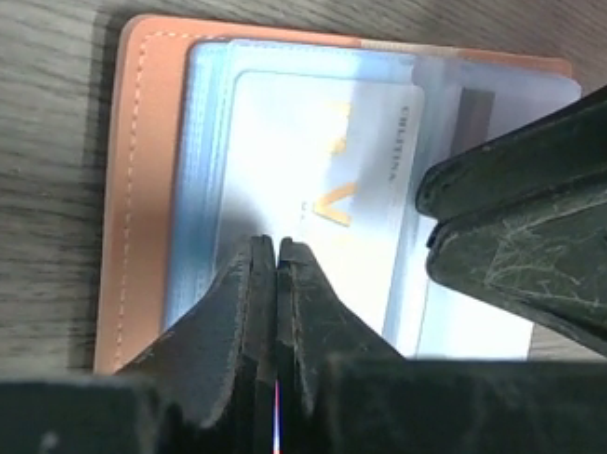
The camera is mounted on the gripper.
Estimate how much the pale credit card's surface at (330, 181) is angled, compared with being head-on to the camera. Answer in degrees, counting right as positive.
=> 44
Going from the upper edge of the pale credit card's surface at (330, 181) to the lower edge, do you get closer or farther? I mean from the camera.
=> farther
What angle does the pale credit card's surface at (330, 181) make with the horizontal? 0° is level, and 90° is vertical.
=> 2°
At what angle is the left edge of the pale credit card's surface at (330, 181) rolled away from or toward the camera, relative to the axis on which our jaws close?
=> 38° toward
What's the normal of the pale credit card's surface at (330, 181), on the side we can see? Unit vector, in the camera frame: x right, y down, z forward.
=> [0.64, 0.27, -0.72]
